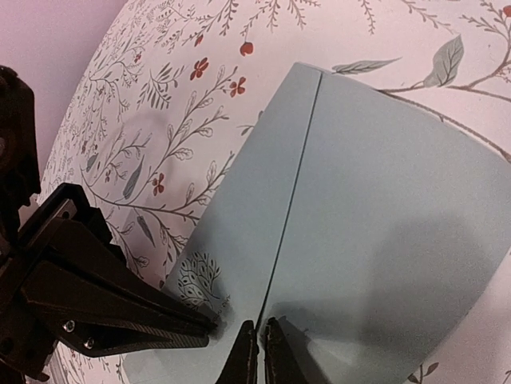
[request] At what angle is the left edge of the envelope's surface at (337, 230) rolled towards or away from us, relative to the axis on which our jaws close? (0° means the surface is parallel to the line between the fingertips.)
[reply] away by 35°
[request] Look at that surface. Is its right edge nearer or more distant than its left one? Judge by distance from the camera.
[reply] nearer
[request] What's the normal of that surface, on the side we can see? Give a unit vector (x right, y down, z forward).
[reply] [-0.58, -0.21, -0.78]
